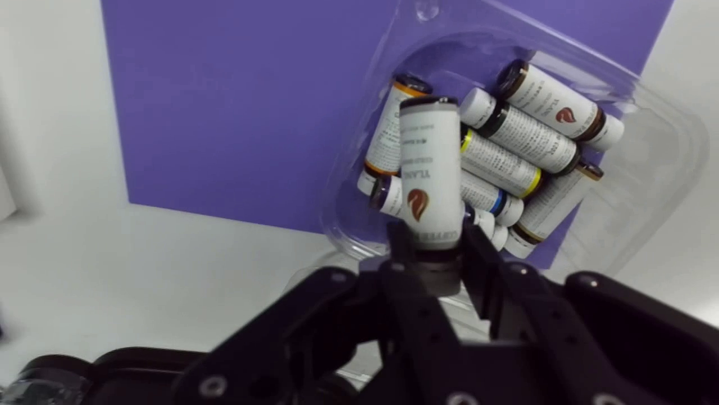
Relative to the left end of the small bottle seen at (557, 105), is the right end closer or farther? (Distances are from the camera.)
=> Farther.
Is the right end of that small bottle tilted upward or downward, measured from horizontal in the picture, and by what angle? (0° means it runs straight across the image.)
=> 32° down.
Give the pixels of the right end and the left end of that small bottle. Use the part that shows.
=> (616, 142) and (501, 71)
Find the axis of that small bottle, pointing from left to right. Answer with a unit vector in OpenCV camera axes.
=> x=0.88, y=0.45, z=0.18
